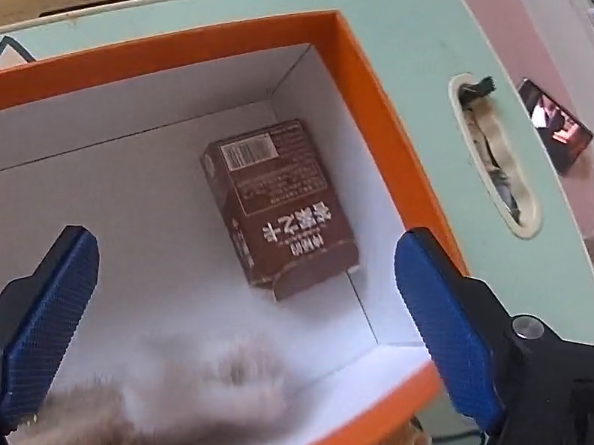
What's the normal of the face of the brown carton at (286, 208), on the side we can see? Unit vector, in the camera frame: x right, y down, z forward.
[0.28, -0.18, -0.94]

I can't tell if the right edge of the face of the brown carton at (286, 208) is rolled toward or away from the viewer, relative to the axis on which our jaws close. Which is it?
Away.

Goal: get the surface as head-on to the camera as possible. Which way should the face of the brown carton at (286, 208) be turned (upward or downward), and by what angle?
Turn it down by 12°.

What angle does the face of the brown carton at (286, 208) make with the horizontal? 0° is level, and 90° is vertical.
9°.

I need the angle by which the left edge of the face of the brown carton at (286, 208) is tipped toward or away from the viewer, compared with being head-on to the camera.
Toward by 15°.

